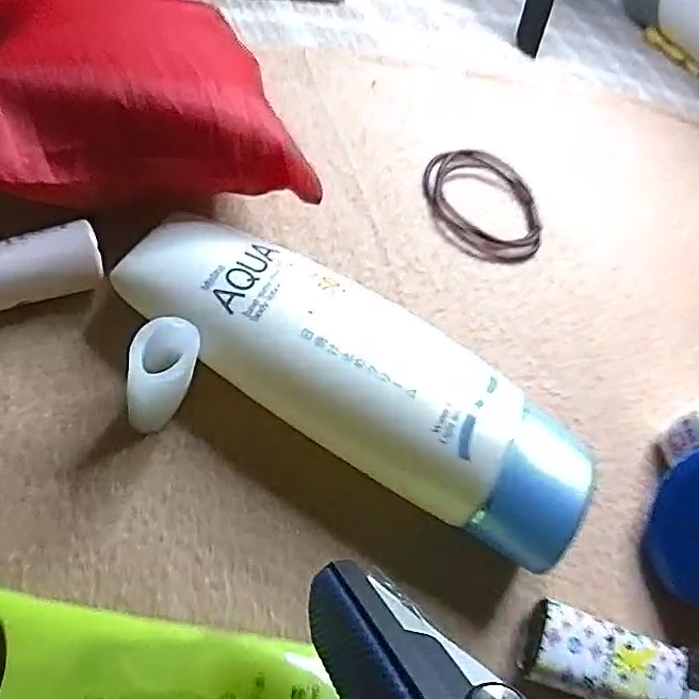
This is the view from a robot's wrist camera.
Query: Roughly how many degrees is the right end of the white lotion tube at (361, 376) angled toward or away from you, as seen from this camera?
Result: toward by 1°
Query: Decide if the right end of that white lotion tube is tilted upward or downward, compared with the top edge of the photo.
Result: down
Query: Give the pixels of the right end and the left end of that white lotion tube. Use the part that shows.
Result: (575, 534) and (134, 231)
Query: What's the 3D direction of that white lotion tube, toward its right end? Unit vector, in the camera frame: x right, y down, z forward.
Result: (0.84, 0.54, -0.05)
